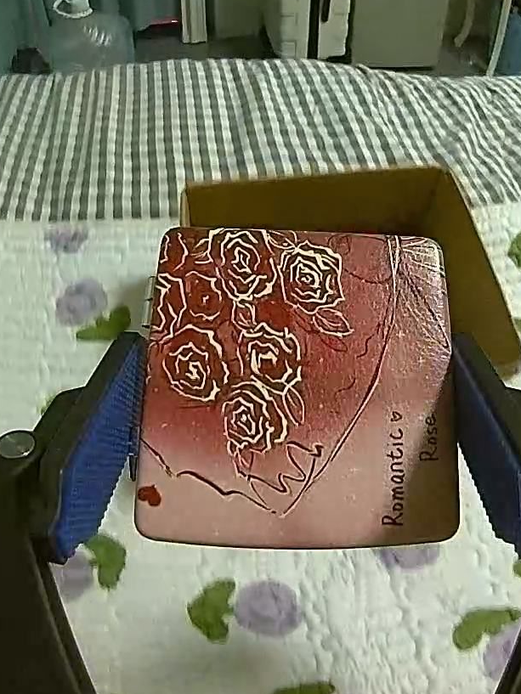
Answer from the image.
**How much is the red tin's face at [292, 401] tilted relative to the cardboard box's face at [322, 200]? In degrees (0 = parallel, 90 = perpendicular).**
70°

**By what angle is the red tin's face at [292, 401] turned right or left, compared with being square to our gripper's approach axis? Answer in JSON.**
{"direction": "right", "degrees": 2}

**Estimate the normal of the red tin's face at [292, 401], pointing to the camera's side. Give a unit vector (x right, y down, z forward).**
x=-0.02, y=-0.17, z=-0.99

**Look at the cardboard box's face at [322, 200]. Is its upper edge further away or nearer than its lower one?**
Nearer

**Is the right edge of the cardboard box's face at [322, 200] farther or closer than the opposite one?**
Farther

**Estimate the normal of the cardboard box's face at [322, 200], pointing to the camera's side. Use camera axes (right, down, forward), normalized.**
x=0.15, y=0.86, z=-0.49

